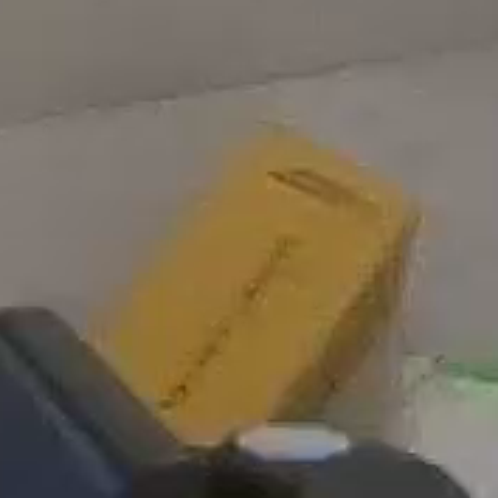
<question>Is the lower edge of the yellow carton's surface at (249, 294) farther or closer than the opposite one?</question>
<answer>closer</answer>
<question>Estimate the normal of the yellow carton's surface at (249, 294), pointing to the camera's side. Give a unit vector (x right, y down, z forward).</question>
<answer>[0.02, -0.50, -0.87]</answer>
